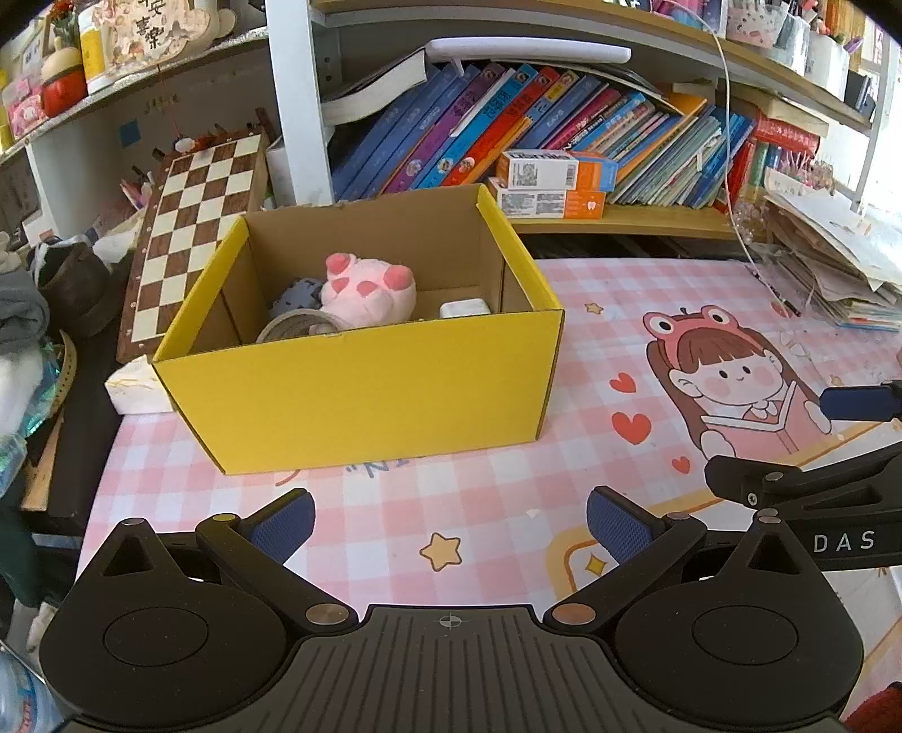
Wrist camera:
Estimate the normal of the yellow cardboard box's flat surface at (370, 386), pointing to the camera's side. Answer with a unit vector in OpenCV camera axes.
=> (0.15, 0.68, -0.72)
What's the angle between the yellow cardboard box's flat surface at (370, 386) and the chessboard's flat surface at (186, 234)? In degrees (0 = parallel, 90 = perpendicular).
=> 60 deg
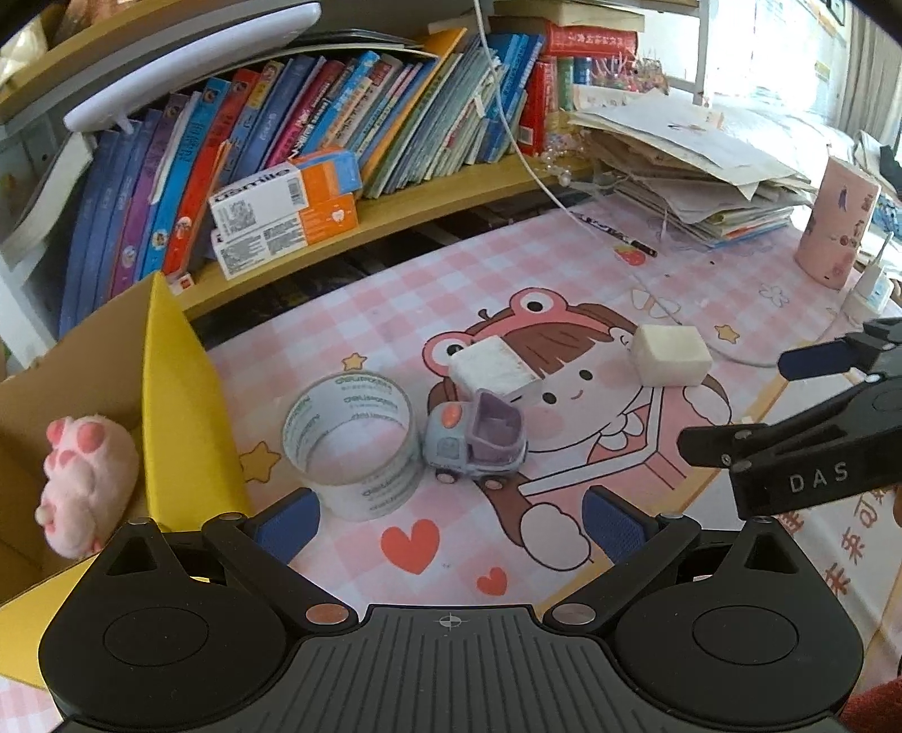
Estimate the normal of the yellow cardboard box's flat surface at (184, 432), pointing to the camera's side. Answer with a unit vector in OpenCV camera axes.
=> (0.86, -0.42, 0.31)
